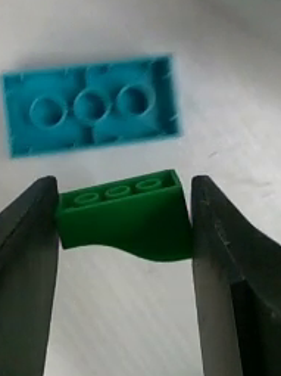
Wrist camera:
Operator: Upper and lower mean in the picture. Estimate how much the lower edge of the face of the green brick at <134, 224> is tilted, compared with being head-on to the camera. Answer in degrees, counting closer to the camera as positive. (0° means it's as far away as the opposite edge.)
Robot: -27
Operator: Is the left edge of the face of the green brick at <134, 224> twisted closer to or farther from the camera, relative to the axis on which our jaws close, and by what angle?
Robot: 8° closer.
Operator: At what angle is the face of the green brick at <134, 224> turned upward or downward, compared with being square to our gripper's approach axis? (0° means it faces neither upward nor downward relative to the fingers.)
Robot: 33° up.
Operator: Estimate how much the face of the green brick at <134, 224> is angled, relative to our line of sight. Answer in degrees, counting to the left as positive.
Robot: -8
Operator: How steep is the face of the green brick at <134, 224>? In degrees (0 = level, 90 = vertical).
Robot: 19°.
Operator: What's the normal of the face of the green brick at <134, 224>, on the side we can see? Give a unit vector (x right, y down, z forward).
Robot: x=0.13, y=0.40, z=-0.91
